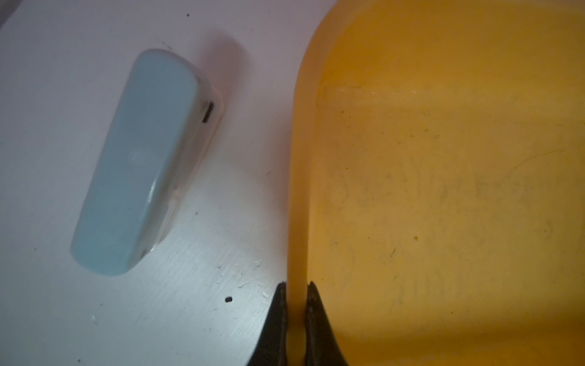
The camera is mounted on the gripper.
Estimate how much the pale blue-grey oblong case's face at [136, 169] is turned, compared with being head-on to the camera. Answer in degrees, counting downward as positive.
13
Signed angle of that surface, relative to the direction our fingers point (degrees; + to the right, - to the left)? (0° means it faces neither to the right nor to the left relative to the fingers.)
8
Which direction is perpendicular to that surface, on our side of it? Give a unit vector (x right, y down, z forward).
(0.14, 0.25, -0.96)
